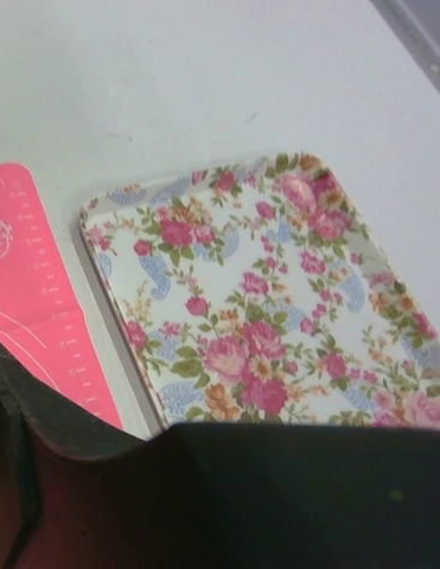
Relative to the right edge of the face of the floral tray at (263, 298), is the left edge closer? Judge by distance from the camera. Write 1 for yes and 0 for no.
1
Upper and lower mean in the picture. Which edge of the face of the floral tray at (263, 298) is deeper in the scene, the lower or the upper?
Upper.
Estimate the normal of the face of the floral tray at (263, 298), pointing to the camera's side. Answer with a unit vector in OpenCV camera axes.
x=0.52, y=-0.38, z=-0.77
